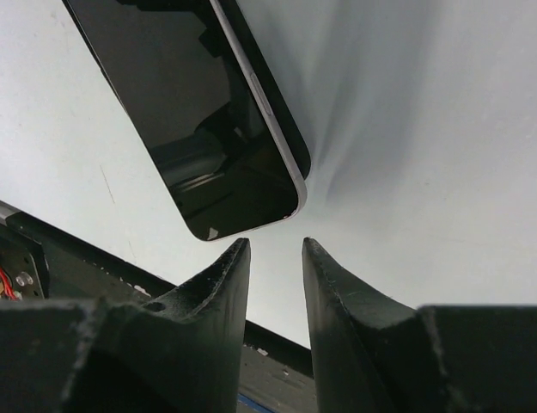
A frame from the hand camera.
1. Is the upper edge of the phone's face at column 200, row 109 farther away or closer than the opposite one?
Closer.
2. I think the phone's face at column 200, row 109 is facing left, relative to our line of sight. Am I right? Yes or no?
Yes.
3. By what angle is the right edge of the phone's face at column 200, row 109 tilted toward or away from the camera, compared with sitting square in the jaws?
24° toward the camera.
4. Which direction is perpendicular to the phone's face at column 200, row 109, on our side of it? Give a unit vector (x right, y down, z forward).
[-0.43, 0.37, -0.82]
